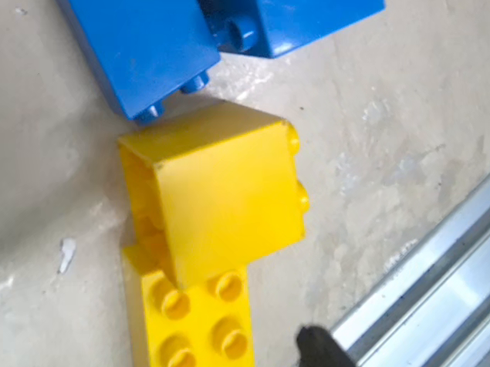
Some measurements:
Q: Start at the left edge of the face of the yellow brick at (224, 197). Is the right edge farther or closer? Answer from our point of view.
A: farther
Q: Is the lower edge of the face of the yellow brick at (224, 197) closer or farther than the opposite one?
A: farther
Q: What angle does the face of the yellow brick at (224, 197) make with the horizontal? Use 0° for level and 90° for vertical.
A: 1 degree
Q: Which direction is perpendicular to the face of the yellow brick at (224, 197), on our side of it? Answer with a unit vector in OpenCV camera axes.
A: [0.48, 0.25, -0.84]
